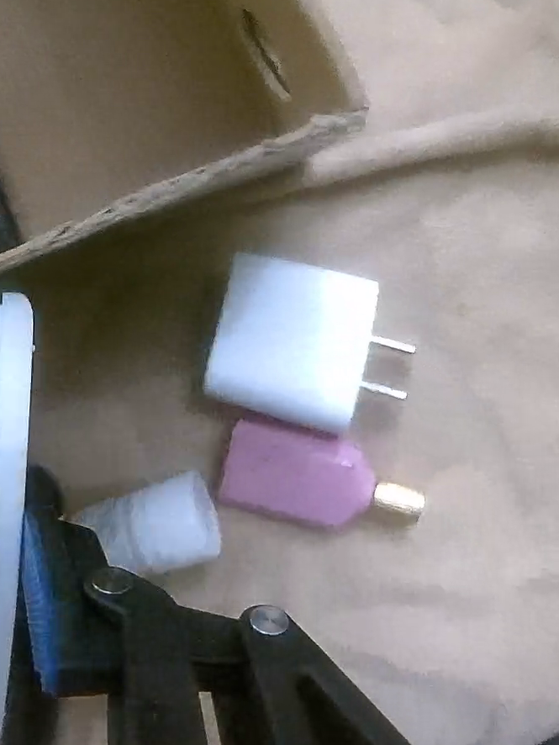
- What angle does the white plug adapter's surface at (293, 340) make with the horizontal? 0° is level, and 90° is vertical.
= 0 degrees.
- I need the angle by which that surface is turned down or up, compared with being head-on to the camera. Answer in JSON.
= {"direction": "up", "degrees": 5}
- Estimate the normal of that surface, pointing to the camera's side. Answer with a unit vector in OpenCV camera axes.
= (-0.02, -0.02, -1.00)
